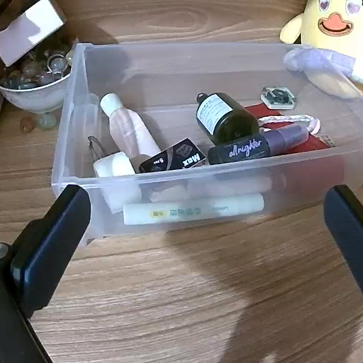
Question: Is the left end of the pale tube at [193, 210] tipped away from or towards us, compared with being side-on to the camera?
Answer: Towards us.

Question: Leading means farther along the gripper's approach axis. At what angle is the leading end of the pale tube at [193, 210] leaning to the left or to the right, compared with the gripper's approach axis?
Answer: 73 deg to the right.

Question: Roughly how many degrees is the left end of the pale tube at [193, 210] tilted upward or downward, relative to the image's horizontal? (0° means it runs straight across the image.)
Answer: 6 deg downward.

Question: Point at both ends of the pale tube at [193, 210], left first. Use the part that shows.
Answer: [123, 216] and [264, 201]

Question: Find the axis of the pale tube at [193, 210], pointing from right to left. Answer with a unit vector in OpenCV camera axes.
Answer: [-0.97, 0.07, -0.22]

